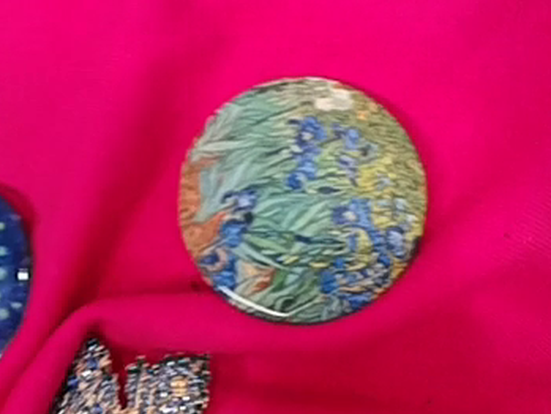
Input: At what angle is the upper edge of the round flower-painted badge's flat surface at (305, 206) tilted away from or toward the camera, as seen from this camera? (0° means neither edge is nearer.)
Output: Away from the camera by 14°
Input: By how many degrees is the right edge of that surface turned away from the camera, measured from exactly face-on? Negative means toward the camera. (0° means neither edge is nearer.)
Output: -2
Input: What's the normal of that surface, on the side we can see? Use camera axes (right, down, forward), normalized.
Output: x=-0.09, y=-0.24, z=-0.97
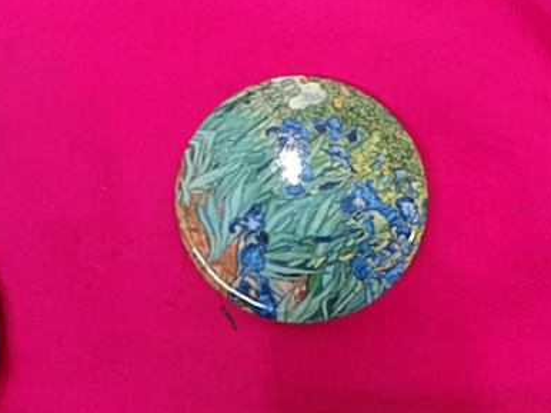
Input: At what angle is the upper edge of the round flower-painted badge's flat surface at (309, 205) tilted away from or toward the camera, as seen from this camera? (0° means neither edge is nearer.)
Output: Away from the camera by 8°
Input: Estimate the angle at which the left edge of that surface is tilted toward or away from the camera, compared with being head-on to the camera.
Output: Away from the camera by 2°
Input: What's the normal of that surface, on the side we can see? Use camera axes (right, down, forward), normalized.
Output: x=-0.11, y=-0.13, z=-0.99
